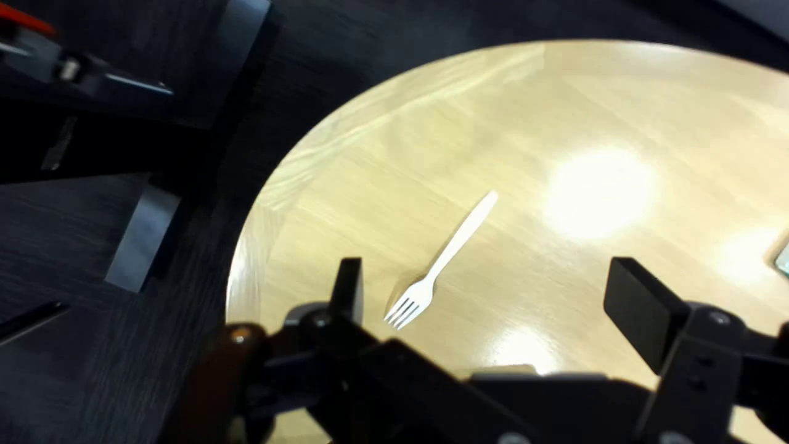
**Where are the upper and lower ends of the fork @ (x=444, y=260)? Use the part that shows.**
(x=494, y=192) and (x=393, y=327)

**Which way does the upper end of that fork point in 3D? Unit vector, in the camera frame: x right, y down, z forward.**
(0.60, -0.80, 0.05)

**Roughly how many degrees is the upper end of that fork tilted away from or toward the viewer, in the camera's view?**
Away from the viewer by 3°

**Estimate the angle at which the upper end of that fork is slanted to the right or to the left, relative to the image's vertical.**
To the right by 37°

